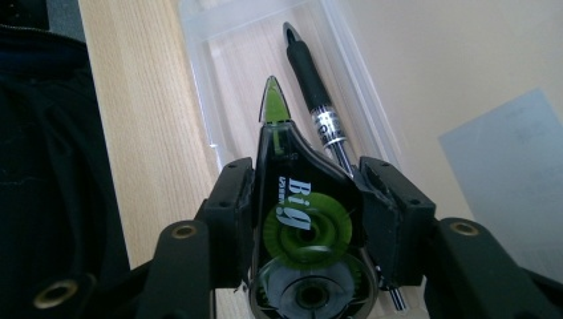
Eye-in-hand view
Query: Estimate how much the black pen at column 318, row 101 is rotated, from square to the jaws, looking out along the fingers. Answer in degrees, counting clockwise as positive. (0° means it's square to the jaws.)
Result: -23
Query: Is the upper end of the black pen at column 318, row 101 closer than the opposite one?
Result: nope
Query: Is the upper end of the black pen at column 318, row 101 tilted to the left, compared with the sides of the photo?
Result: yep
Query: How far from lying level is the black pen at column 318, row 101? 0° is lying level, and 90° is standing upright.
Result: 3 deg
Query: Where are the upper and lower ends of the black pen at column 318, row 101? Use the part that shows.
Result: column 285, row 22 and column 348, row 175
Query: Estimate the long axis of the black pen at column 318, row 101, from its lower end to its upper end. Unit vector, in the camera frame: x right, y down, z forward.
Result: (-0.34, -0.92, 0.20)
